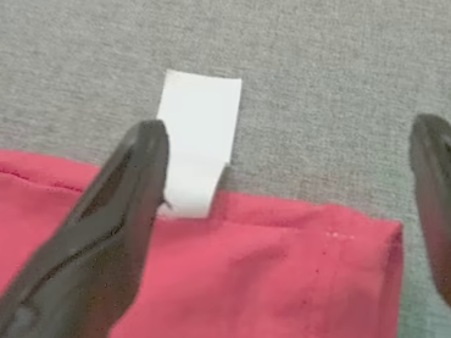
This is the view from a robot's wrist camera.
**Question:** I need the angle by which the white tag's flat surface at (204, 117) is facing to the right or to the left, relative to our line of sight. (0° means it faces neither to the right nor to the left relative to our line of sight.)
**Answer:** 4° to the left

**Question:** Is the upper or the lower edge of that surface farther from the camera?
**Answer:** the upper edge

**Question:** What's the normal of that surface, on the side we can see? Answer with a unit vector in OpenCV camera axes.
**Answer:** x=-0.02, y=-0.54, z=-0.84

